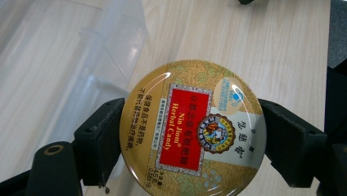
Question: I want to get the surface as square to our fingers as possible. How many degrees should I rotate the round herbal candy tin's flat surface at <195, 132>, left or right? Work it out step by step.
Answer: Normal (right, down, forward): [-0.05, -0.14, -0.99]
Fingers: [0.00, -0.30, 0.95]
Result: Turn it 3 deg right.

